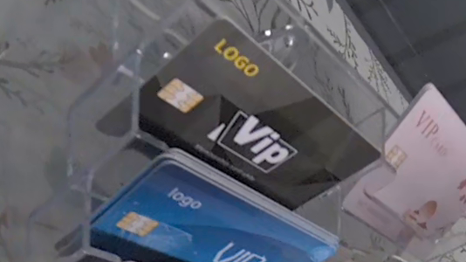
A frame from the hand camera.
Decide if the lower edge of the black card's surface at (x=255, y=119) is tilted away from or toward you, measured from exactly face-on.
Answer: Away.
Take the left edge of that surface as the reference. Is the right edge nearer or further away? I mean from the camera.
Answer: Further away.
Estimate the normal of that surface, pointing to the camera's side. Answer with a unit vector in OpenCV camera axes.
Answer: [0.15, 0.78, -0.60]
